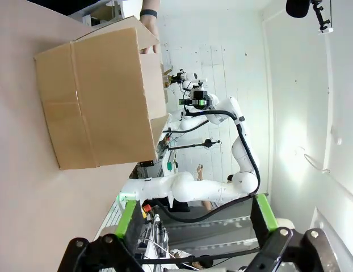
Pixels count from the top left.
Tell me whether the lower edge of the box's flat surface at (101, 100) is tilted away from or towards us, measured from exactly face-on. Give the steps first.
Normal (right, down, forward): x=-0.07, y=0.33, z=-0.94
Result: away from us
